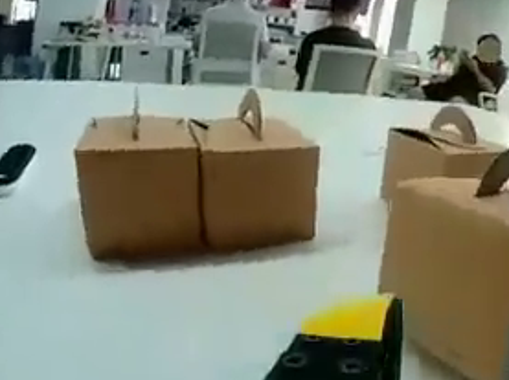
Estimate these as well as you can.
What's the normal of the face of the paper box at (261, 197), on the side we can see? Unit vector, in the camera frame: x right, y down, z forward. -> [0.27, 0.39, -0.88]
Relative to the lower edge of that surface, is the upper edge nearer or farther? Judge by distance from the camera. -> nearer
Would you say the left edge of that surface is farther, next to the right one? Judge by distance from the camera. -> no
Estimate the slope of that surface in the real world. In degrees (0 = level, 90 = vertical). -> 89 deg
